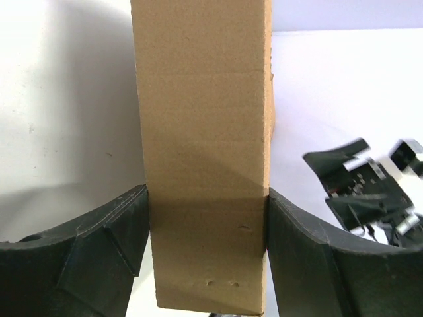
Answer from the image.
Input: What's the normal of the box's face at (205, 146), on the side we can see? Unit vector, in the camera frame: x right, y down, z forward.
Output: (-0.15, 0.16, -0.98)
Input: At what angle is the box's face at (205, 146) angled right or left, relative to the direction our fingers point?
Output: left by 9 deg
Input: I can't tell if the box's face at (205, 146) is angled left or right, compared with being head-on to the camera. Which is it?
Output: left
